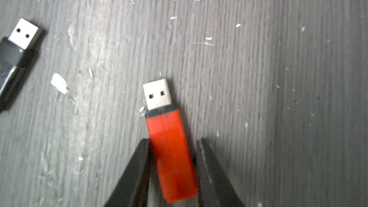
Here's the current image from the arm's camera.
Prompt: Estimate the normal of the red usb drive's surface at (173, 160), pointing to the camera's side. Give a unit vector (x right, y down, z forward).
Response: (0.00, 0.20, -0.98)

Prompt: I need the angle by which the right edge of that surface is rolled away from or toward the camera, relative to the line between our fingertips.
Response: 2 deg toward the camera

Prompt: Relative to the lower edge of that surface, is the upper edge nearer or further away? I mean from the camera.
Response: nearer

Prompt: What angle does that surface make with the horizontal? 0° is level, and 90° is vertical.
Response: 1 deg

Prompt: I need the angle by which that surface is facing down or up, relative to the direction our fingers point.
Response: 32 deg up

